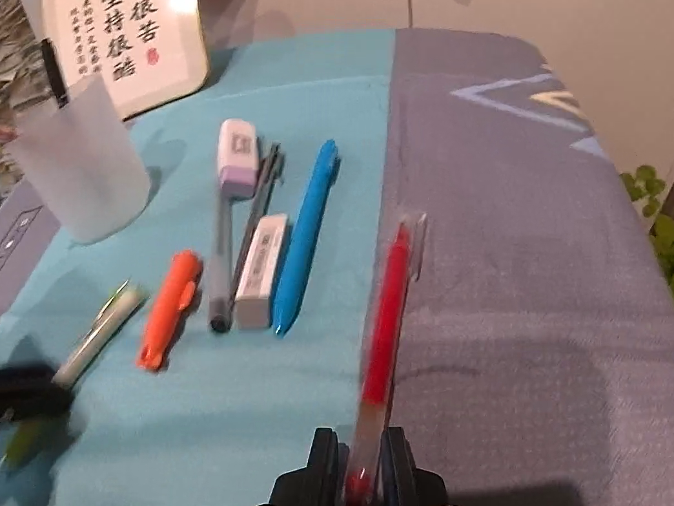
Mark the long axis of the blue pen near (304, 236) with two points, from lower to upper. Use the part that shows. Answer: (279, 335) and (332, 140)
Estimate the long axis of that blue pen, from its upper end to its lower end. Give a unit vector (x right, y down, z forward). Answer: [-0.14, 0.73, -0.67]
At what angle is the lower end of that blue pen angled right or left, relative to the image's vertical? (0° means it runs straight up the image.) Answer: left by 15 deg
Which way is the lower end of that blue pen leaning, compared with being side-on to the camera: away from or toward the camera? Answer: toward
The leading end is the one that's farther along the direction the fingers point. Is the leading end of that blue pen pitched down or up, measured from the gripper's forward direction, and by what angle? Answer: up by 45 deg
